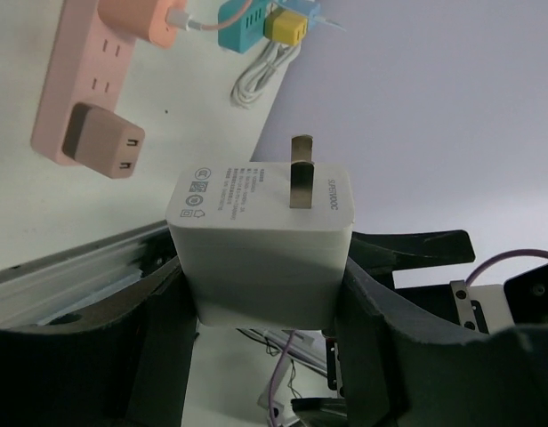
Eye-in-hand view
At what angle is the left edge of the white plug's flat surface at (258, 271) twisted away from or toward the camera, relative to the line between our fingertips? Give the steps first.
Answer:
Normal (right, down, forward): (-0.05, 0.70, -0.72)
Line between the fingertips: (1.00, 0.01, -0.03)
Result: away by 1°
